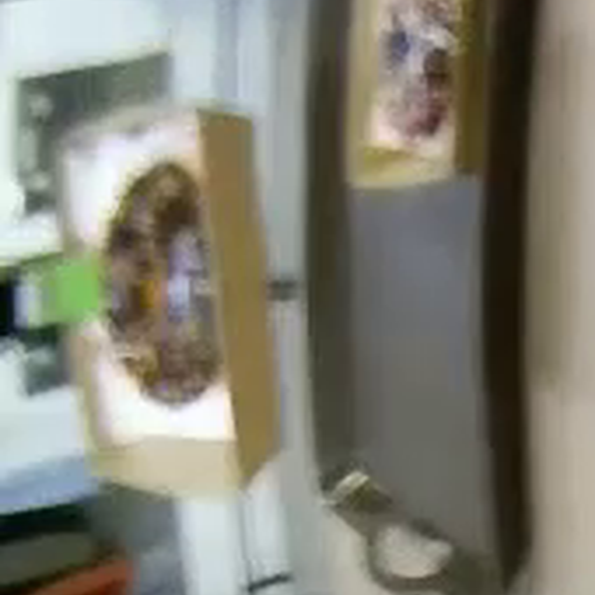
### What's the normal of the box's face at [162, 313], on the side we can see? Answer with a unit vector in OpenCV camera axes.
x=-0.79, y=0.10, z=-0.60

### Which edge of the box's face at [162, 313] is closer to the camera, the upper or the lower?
Upper.

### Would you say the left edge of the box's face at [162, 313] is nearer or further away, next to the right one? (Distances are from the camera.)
Further away.

